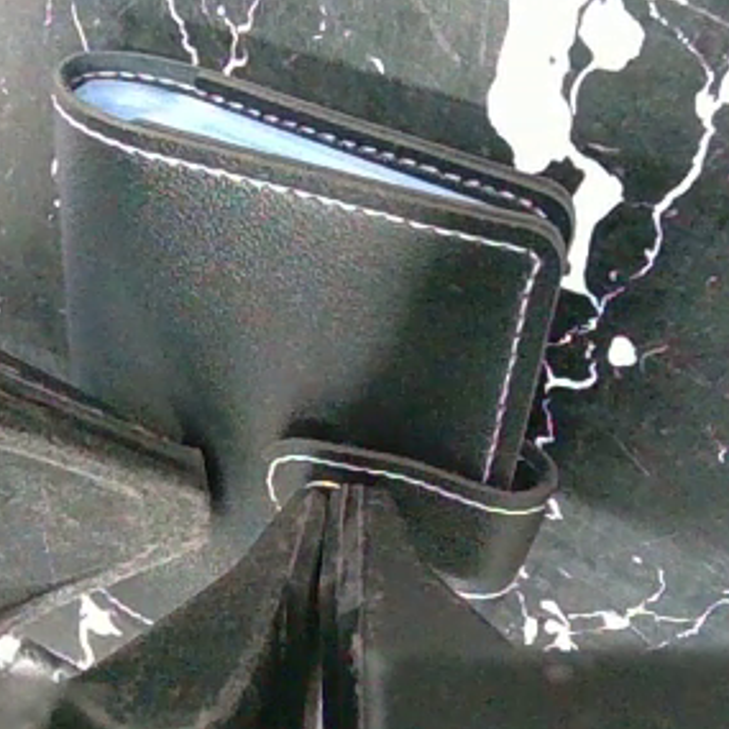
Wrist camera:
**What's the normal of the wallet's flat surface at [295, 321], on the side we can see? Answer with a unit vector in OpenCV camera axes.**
(-0.37, 0.58, -0.72)

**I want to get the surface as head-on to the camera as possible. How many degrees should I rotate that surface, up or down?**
Turn it 37 deg up

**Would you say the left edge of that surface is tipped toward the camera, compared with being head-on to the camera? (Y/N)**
N

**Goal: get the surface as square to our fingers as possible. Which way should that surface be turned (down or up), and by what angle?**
Turn it 10 deg down

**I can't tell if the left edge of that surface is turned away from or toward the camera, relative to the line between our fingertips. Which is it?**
Away

